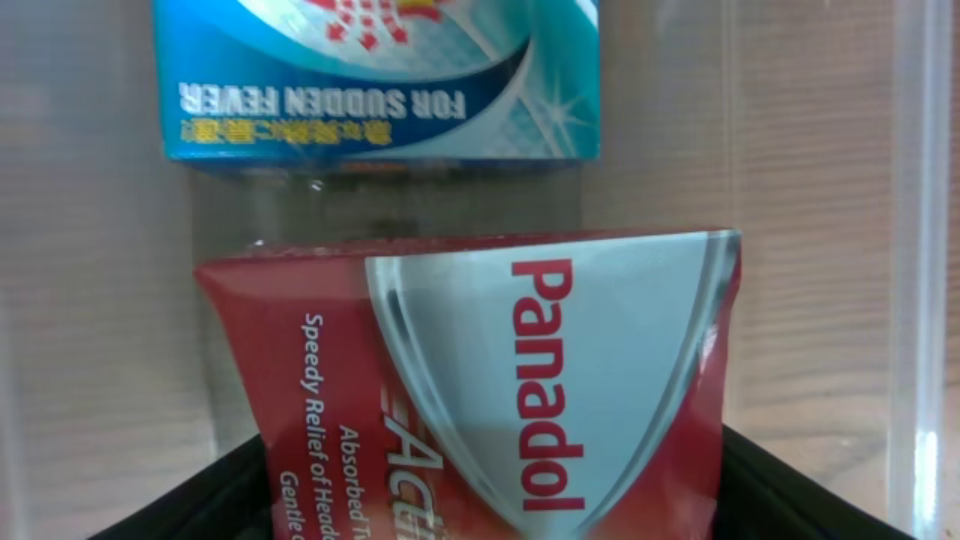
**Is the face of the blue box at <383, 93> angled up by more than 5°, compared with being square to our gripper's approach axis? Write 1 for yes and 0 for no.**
1

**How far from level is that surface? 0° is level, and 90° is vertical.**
3°

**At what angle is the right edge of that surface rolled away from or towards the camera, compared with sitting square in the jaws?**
away from the camera by 12°

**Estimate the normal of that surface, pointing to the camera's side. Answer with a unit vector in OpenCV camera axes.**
[0.19, 0.12, -0.97]

